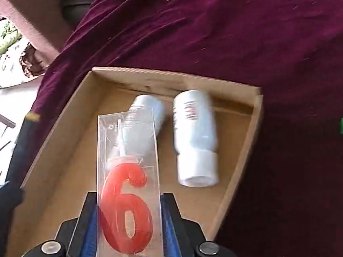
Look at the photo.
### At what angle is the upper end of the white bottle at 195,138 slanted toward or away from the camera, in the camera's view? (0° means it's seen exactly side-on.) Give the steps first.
Ends: upper 191,90; lower 198,187
Axis, lower to upper (right, down, forward): (-0.03, -0.90, 0.43)
Result: 24 degrees away

